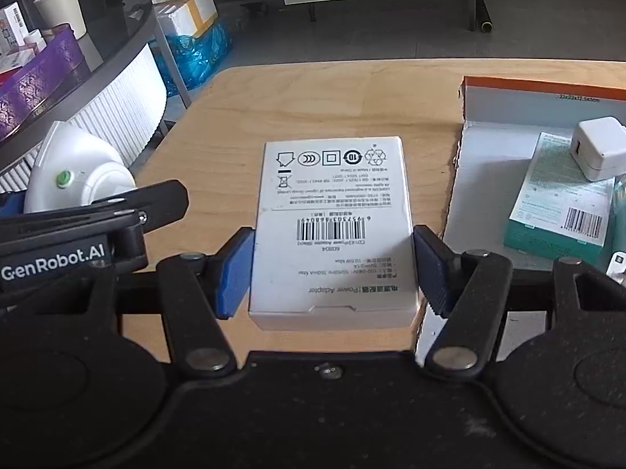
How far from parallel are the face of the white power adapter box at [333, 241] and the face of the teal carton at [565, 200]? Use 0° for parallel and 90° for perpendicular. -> 13 degrees.
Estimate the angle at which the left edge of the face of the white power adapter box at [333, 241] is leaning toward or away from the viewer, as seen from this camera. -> Away from the viewer by 4 degrees.
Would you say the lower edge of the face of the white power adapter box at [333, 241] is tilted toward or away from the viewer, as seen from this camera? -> Toward the viewer.
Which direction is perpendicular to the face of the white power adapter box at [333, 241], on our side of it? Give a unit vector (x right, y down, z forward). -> [-0.11, -0.43, -0.89]
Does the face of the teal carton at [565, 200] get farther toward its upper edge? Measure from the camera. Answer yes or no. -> Yes.
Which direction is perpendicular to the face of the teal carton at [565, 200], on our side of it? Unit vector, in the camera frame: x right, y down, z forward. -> [-0.21, -0.60, -0.77]
